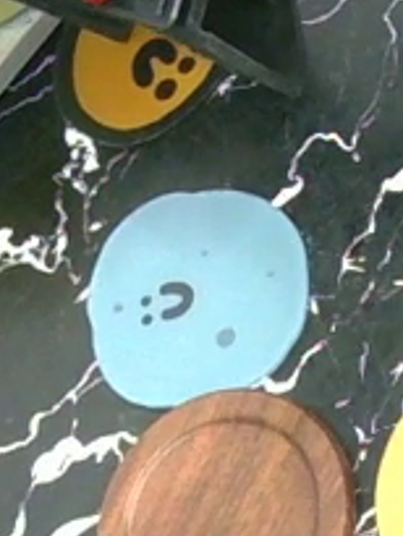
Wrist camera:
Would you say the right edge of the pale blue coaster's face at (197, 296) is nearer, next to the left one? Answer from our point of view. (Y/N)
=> Y
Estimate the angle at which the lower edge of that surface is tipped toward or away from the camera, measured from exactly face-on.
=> Toward the camera by 29°.
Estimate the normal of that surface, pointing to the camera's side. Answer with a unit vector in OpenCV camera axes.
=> x=-0.47, y=-0.45, z=-0.76
